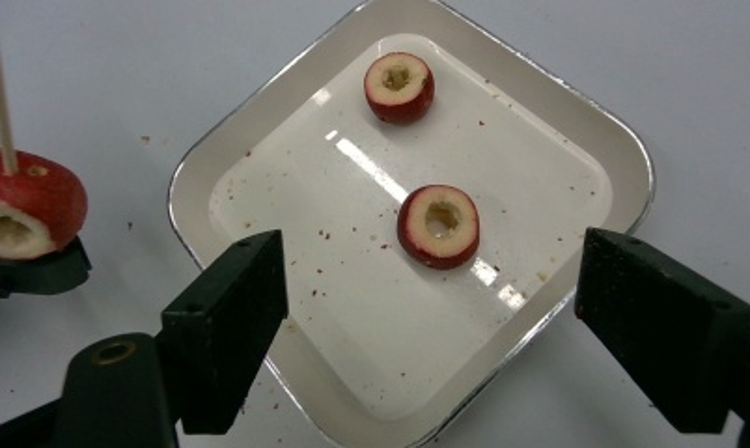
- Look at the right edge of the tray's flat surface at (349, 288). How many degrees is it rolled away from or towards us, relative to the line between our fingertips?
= 11 degrees towards
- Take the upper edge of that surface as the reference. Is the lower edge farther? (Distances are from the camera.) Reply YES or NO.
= NO
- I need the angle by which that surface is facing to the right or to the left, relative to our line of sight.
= 16 degrees left
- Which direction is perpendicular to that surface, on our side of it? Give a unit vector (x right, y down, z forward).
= x=-0.22, y=-0.32, z=-0.92
